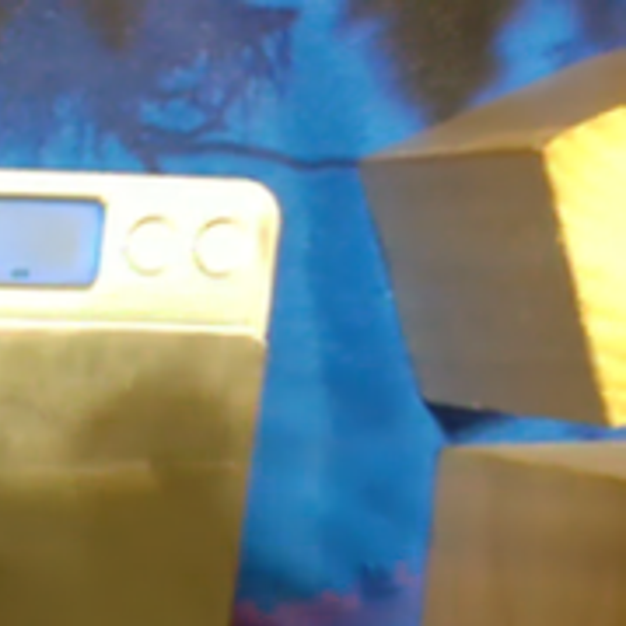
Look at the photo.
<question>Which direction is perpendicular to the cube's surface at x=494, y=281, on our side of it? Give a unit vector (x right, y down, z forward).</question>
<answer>(-0.83, 0.33, -0.45)</answer>
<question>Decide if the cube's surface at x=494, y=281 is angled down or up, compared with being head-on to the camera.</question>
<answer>Down.</answer>
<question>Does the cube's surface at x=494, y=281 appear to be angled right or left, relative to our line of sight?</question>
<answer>Left.</answer>
